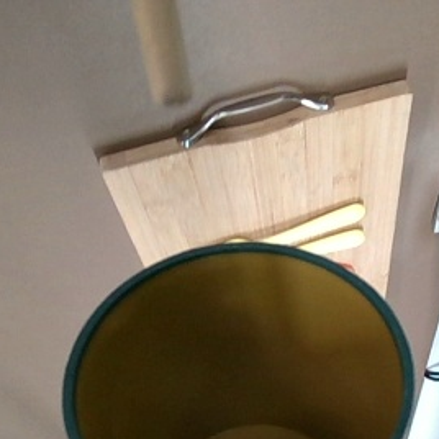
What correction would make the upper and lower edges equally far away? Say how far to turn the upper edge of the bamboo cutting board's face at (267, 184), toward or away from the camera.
turn it away from the camera by 46°

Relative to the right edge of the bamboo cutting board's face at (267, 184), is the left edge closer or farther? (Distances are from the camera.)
closer

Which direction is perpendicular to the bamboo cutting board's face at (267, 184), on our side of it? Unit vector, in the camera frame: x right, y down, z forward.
(0.21, 0.73, -0.65)

